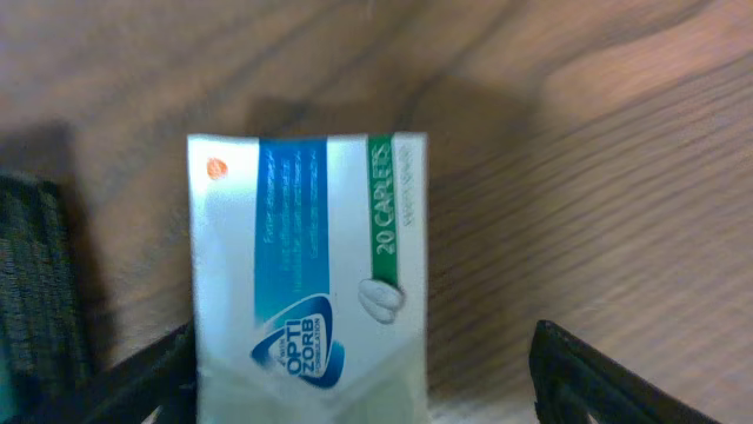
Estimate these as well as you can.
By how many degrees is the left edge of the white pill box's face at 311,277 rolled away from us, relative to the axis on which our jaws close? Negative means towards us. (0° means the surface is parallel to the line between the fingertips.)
-6
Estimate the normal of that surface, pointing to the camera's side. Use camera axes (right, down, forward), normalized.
[0.10, -0.07, -0.99]
